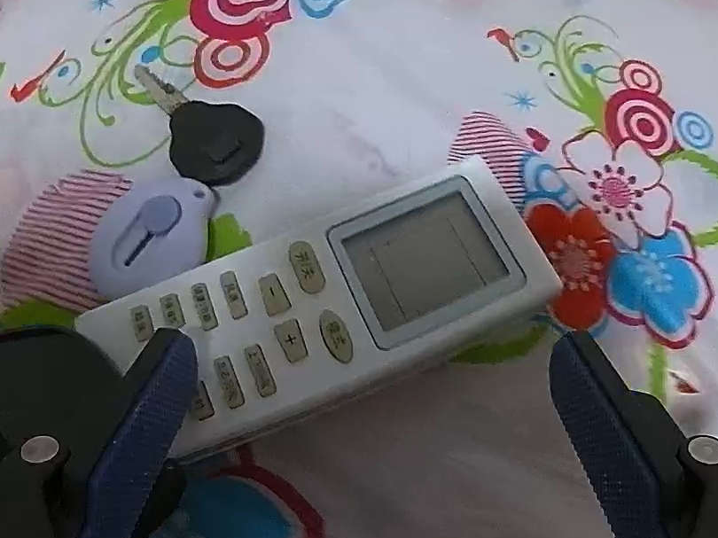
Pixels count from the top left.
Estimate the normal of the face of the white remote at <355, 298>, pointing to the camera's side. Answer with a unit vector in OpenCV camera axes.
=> (-0.06, -0.39, -0.92)
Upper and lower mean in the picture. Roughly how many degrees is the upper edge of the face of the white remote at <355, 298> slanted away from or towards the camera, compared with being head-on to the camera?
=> Away by 20 degrees.
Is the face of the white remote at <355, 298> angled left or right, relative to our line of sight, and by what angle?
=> Left by 4 degrees.
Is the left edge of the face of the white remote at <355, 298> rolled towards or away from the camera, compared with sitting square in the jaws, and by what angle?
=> Away by 2 degrees.
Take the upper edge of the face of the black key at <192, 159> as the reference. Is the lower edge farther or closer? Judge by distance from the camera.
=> Closer.
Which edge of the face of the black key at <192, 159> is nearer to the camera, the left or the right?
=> Right.
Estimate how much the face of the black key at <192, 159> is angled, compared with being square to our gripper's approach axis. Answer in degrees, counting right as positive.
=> -7
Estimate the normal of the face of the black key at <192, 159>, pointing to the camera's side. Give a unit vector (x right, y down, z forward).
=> (-0.10, -0.36, -0.93)
